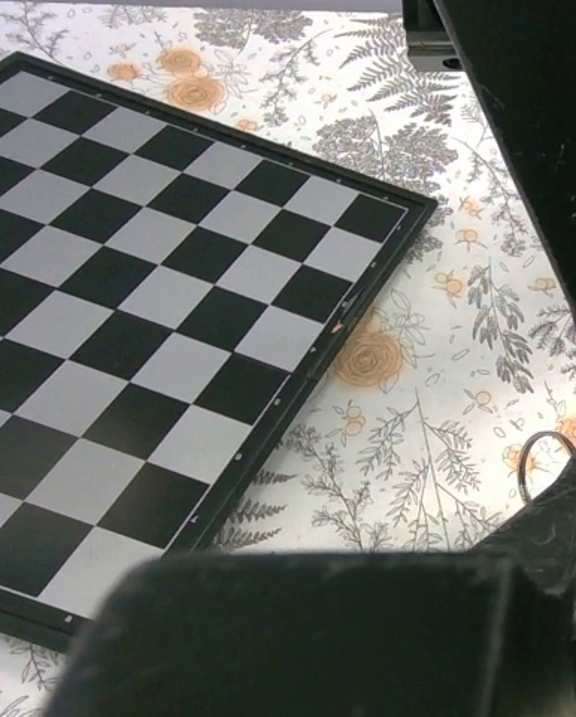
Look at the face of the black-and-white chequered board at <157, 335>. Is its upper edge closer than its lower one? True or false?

False

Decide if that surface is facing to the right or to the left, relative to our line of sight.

Left

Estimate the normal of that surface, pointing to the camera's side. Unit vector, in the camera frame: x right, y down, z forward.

[-0.23, -0.52, -0.82]

